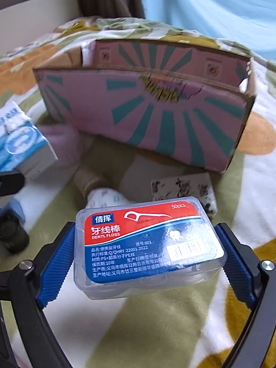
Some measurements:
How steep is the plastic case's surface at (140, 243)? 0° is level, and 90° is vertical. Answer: 12 degrees
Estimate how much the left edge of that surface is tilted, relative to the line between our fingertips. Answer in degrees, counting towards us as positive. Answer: -1
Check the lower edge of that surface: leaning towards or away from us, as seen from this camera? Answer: towards
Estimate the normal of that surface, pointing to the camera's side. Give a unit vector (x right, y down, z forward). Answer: x=-0.03, y=-0.74, z=-0.67
